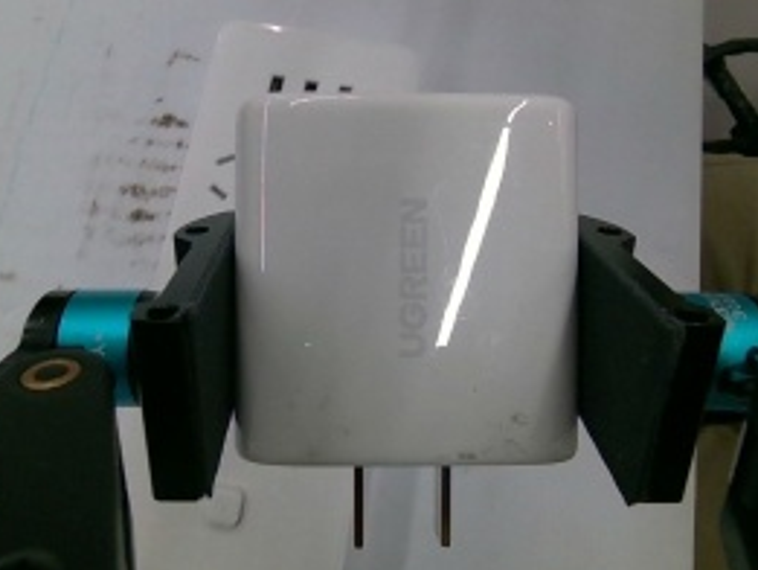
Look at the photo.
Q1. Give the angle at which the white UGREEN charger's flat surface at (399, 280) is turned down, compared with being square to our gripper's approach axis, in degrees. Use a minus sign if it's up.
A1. -19

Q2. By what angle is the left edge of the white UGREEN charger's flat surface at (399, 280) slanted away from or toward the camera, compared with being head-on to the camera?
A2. Toward by 5°.

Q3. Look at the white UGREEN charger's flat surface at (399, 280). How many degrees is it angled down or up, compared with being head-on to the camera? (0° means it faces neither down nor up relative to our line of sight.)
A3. Down by 2°.

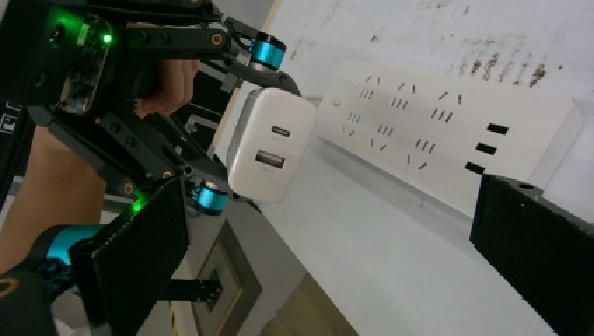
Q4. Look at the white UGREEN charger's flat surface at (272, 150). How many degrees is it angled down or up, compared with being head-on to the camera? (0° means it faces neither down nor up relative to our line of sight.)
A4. Down by 9°.

